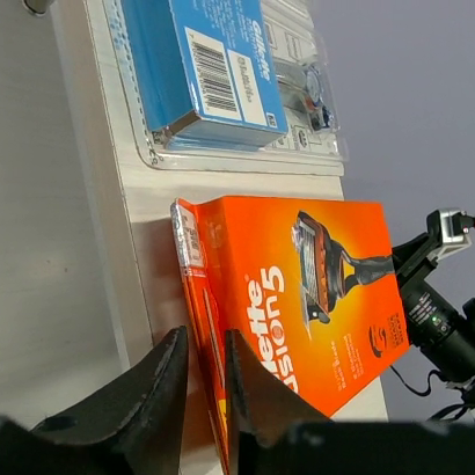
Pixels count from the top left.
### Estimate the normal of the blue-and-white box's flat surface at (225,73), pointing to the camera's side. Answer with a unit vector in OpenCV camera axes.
[0.78, -0.22, -0.59]

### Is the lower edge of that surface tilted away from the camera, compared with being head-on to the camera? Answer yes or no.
no

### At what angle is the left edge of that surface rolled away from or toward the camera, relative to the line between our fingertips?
toward by 50°

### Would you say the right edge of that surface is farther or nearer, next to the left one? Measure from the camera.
farther

